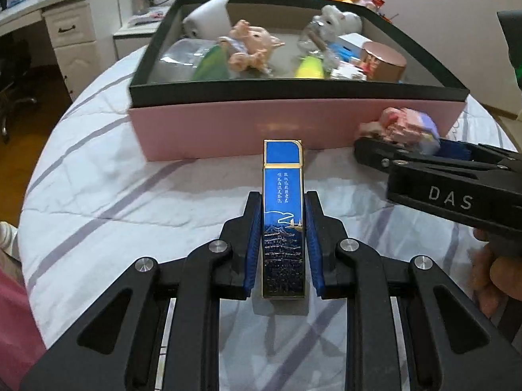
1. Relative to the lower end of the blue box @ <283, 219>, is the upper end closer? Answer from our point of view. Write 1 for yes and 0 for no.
0
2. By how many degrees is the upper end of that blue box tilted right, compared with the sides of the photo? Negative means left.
-1
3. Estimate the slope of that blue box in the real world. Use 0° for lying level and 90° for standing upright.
18°
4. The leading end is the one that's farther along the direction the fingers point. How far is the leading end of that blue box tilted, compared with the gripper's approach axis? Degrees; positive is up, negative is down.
47
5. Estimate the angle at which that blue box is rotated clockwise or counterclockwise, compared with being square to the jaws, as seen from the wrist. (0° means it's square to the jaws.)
0°
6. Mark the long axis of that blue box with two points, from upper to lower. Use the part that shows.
<282, 139> and <283, 299>
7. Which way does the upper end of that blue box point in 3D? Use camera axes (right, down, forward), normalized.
x=0.02, y=-0.97, z=0.24
